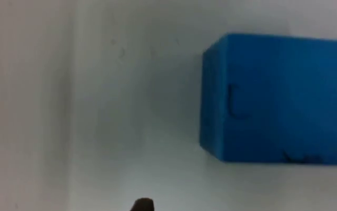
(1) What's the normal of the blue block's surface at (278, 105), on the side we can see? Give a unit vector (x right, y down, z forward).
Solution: [0.08, -0.05, -1.00]
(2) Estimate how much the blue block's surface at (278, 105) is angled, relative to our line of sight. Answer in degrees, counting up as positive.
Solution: 3
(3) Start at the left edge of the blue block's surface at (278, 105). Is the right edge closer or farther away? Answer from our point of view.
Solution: Farther away.
